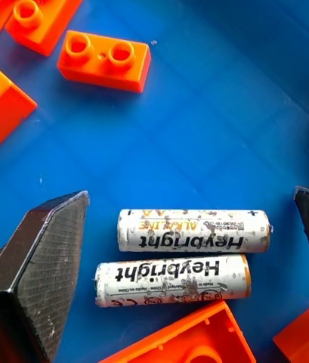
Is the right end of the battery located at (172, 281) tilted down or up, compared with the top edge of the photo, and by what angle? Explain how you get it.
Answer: Ends: right (250, 274); left (94, 287)
Result: up by 5 degrees
